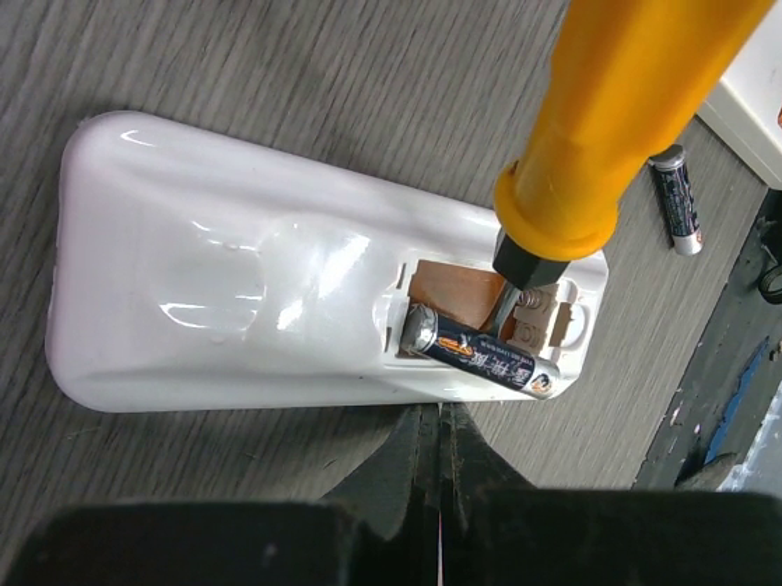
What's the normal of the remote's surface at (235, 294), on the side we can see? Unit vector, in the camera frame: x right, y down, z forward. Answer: [0.48, 0.17, -0.86]
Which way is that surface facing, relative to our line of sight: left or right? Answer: Right
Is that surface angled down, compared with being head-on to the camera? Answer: Yep
